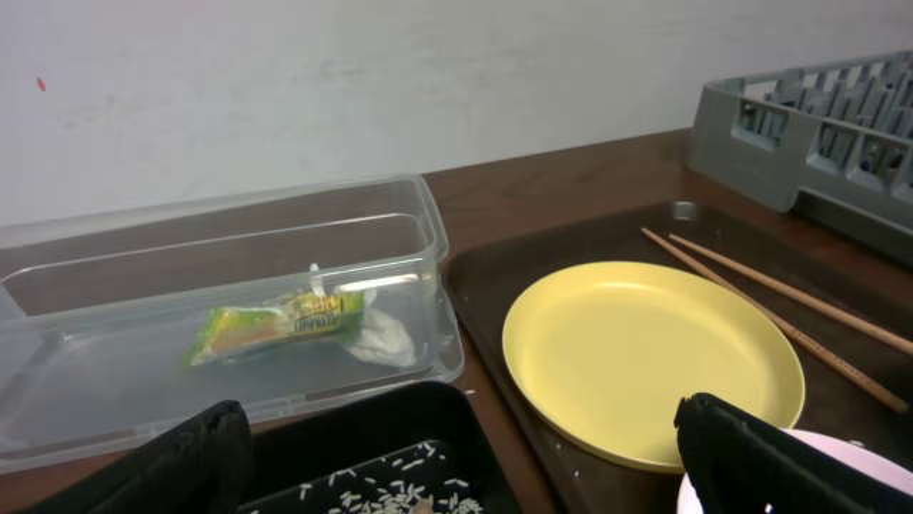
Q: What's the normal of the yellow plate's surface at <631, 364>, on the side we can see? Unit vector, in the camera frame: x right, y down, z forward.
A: (-0.06, -0.83, -0.56)
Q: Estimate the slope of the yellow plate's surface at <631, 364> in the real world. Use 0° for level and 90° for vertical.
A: 1°.
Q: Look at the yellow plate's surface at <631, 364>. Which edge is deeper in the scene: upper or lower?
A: Upper.
